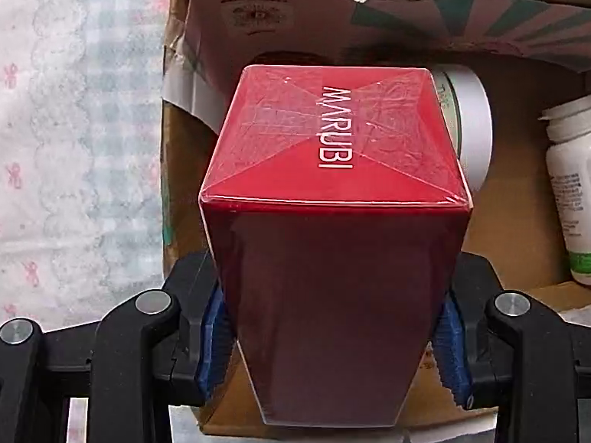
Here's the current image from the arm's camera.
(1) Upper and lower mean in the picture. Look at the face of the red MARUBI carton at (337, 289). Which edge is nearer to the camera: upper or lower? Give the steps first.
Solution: Normal (right, down, forward): (-0.06, 0.71, -0.70)
Result: The upper edge
